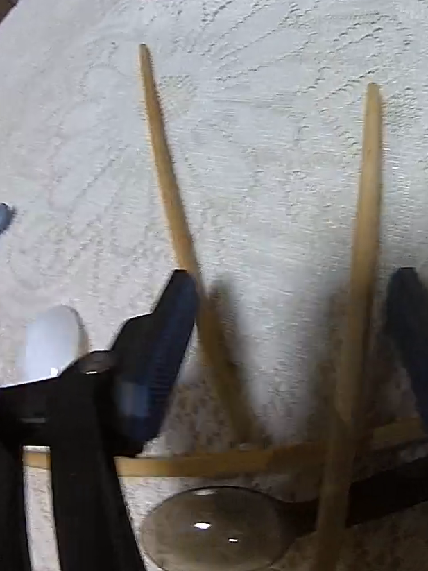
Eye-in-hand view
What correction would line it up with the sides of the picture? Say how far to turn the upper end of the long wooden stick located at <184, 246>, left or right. turn it 15° right
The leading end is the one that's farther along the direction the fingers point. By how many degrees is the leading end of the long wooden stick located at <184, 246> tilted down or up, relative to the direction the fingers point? 37° up
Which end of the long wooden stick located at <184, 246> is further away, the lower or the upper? upper
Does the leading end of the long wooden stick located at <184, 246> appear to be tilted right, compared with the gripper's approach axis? nope
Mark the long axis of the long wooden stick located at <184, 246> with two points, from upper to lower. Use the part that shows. <140, 45> and <249, 441>
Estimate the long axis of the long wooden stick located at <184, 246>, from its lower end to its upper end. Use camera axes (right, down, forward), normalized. x=-0.27, y=-0.87, z=0.41
